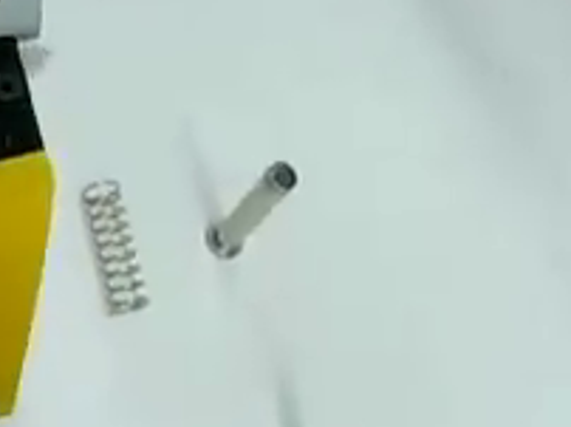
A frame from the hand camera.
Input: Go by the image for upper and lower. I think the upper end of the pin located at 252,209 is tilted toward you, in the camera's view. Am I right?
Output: Yes
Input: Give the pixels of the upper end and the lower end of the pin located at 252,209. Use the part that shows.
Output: 291,166 and 212,251
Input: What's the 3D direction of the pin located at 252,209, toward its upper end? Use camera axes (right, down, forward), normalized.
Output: x=0.46, y=-0.42, z=-0.78
